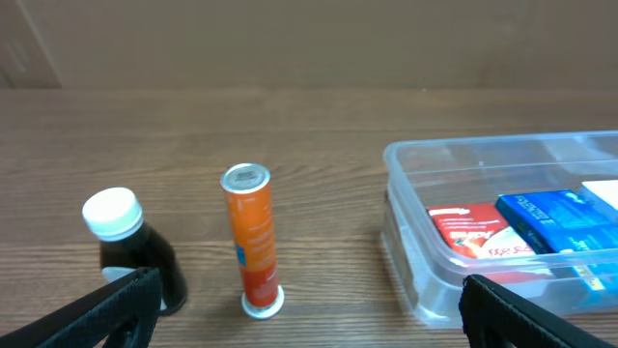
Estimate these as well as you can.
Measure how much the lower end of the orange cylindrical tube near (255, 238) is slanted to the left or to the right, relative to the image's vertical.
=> 8° right
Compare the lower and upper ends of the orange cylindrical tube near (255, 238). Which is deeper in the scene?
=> lower
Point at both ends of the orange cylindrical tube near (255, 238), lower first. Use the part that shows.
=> (266, 318) and (244, 163)
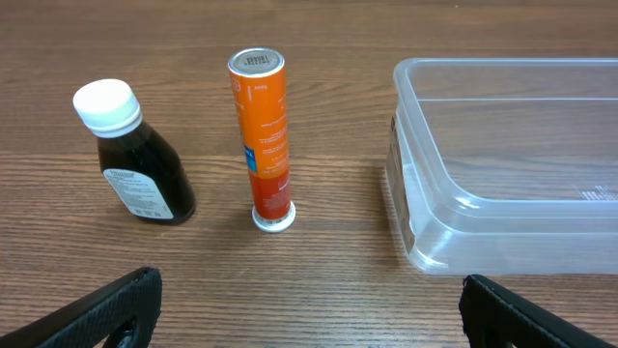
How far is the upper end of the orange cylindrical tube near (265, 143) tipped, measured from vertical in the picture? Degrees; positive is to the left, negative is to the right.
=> 6
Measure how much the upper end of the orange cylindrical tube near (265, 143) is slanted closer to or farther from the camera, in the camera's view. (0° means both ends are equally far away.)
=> 47° closer
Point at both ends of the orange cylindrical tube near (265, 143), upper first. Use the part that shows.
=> (255, 48) and (275, 232)
